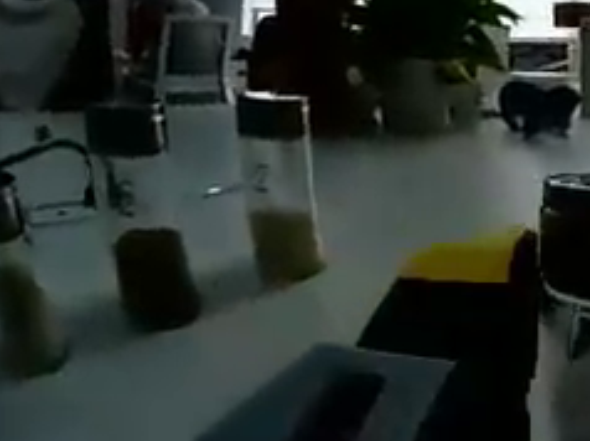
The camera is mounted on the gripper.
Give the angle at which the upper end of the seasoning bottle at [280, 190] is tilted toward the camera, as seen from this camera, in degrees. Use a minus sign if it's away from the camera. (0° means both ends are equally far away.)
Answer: 18
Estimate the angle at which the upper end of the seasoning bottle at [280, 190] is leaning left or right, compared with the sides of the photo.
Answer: Left by 6°.
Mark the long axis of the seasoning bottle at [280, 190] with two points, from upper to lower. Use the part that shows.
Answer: [274, 93] and [294, 285]
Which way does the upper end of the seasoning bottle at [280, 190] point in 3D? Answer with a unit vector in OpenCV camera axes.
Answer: x=-0.07, y=-0.94, z=-0.34
